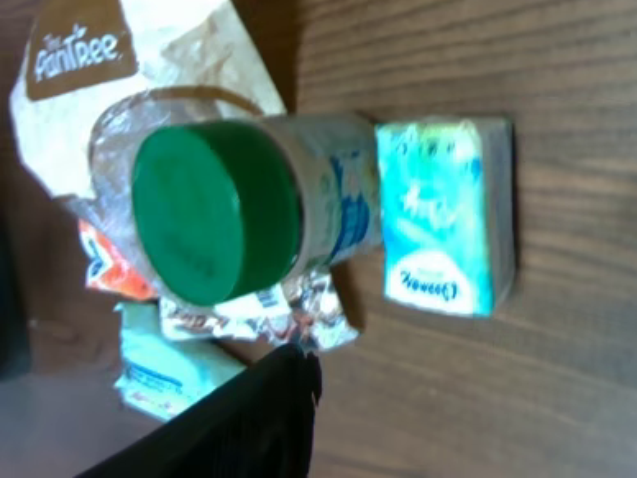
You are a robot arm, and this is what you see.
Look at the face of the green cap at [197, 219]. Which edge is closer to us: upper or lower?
upper

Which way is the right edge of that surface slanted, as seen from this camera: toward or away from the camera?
toward

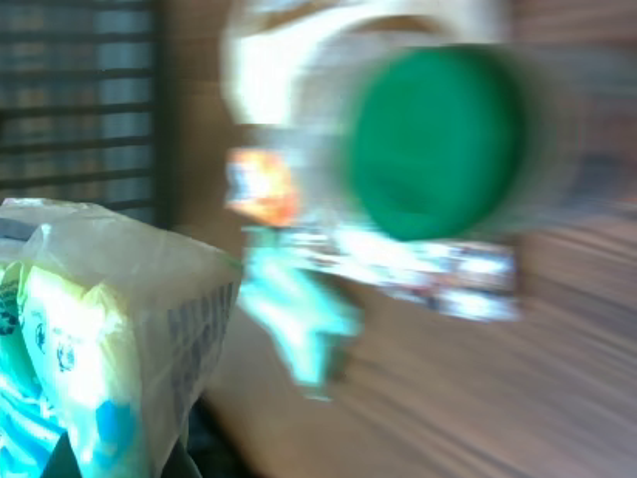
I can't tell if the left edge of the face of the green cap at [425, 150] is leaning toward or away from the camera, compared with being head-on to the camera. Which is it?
away

